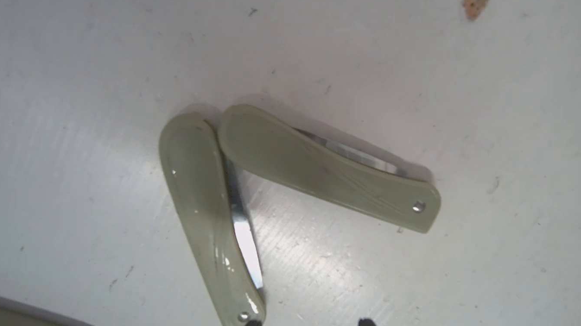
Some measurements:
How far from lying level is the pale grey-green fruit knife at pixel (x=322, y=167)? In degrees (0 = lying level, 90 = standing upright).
0°
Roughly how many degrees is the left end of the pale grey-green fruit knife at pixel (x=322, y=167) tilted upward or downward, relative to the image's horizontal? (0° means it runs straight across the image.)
Up by 22°
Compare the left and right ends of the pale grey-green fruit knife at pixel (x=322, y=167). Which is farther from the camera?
Right
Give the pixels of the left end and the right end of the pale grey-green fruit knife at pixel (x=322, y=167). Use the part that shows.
(x=218, y=126) and (x=437, y=214)
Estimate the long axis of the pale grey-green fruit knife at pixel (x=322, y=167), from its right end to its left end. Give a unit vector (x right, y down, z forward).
(-0.91, -0.33, -0.24)
